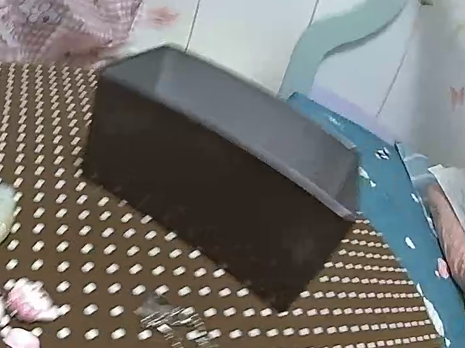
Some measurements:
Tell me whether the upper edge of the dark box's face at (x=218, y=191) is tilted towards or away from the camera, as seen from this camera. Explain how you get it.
Normal (right, down, forward): [-0.31, 0.38, -0.87]
Result: towards

